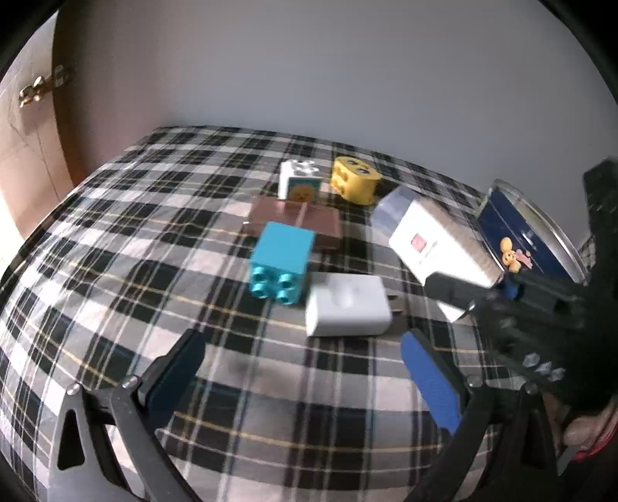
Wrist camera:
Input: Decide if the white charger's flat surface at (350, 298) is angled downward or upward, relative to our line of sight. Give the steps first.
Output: Normal (right, down, forward): (0.16, -0.69, -0.70)
Result: upward
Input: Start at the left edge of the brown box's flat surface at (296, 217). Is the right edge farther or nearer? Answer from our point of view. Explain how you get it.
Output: Normal (right, down, forward): (0.17, -0.70, -0.70)
Result: farther
